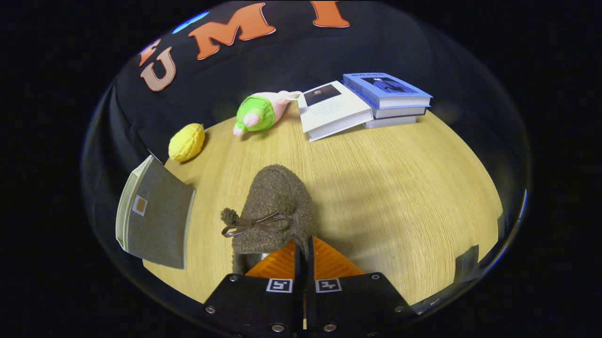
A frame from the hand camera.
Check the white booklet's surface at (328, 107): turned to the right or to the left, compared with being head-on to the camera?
Left

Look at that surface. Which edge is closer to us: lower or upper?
Lower

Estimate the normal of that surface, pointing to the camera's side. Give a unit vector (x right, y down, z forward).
(-0.45, -0.52, -0.73)

